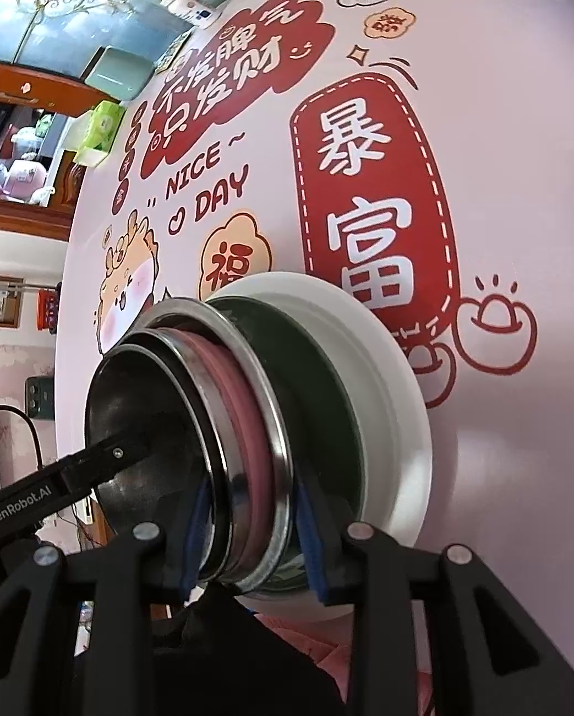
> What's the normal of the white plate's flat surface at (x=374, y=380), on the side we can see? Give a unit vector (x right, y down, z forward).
(-0.60, -0.12, -0.79)
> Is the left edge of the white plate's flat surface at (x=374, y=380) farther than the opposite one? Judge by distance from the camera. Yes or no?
Yes
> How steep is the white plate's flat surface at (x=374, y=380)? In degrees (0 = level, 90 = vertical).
3 deg
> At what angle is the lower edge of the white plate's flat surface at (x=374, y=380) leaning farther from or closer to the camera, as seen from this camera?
Closer to the camera by 4 deg
